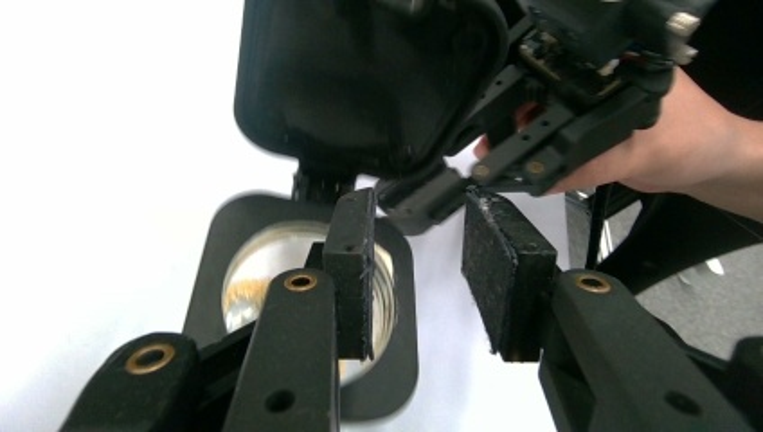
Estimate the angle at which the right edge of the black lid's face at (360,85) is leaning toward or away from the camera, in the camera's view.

2° toward.

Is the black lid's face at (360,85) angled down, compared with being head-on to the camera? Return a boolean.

True

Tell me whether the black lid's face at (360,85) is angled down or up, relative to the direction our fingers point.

Down.

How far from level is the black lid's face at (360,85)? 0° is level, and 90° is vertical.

83°.

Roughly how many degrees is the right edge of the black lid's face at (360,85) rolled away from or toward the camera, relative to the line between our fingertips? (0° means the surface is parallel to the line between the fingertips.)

0°.

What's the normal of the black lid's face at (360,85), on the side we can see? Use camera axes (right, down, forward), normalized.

(0.00, 0.78, -0.62)

